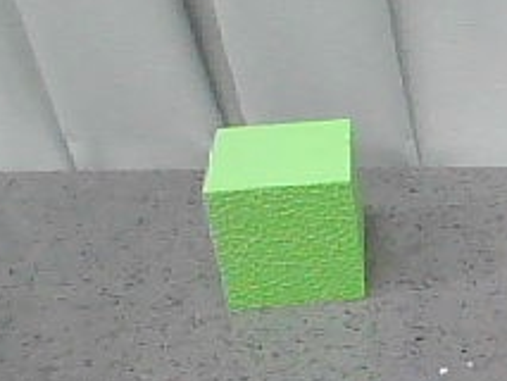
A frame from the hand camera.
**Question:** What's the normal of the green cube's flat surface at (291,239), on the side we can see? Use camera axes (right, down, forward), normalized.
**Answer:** [-0.04, 0.50, -0.87]

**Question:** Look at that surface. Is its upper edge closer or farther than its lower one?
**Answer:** Closer

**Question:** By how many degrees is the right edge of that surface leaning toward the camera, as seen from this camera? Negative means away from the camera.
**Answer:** 1

